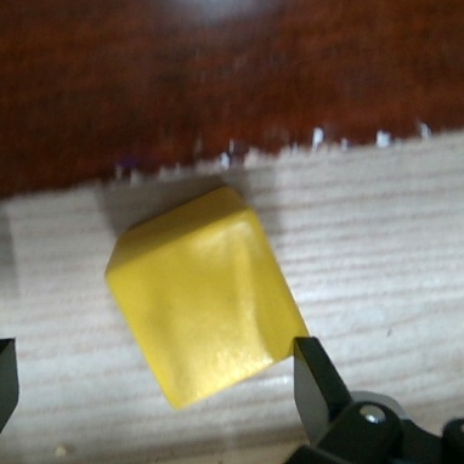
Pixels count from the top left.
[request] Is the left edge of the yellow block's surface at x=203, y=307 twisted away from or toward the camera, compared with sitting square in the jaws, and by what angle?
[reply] 1° toward
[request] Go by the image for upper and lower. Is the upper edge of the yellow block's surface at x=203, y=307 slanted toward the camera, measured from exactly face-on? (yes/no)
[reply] Yes
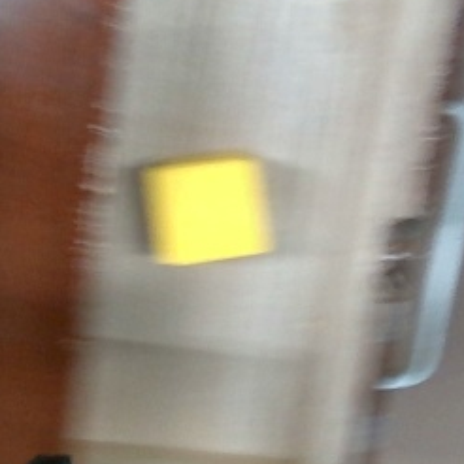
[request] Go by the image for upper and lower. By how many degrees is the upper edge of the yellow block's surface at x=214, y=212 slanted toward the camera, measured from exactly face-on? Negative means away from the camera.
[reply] 10
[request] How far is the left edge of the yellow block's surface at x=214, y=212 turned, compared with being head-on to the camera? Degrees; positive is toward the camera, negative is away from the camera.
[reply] -2
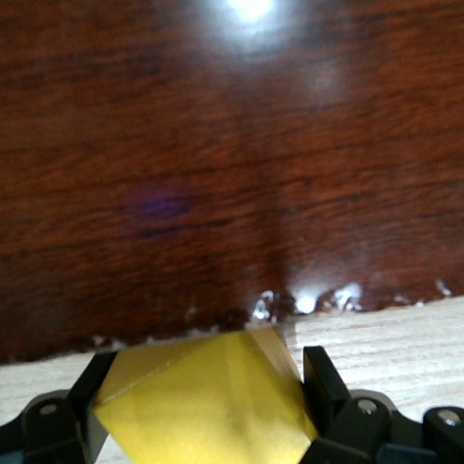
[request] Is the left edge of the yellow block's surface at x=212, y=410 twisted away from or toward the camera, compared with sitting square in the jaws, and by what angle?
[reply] 5° toward
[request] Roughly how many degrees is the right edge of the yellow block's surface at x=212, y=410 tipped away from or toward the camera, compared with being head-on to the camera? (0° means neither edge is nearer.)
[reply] 2° away
